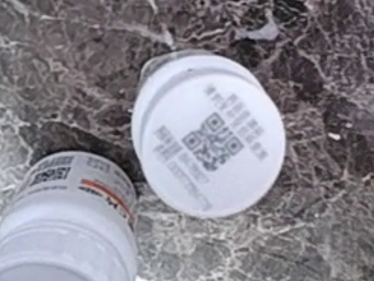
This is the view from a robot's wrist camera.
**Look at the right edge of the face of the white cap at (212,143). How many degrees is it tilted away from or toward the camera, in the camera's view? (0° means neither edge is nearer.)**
Away by 7 degrees.

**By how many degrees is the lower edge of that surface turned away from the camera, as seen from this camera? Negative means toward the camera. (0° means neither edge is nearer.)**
13

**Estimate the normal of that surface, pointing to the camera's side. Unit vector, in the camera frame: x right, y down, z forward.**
(0.08, 0.22, -0.97)

